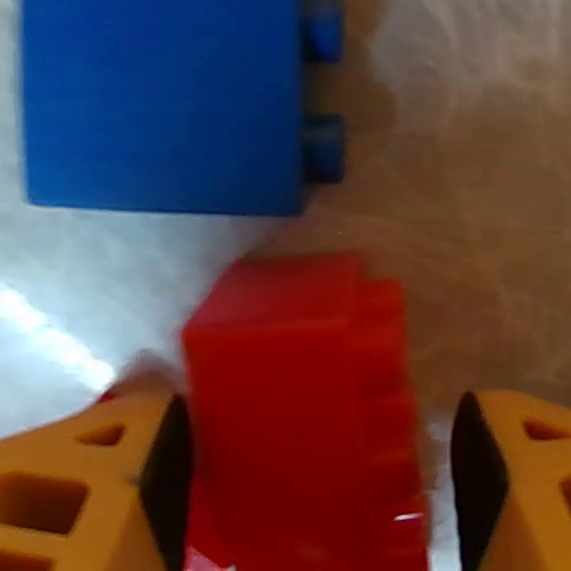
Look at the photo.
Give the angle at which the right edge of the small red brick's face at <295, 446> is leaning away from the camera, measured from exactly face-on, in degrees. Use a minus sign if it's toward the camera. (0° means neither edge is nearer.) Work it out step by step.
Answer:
Normal (right, down, forward): (-0.08, 0.32, -0.94)
Result: -5
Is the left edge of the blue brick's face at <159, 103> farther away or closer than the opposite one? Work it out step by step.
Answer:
Normal (right, down, forward): (-0.15, 0.28, -0.95)
Result: Farther away
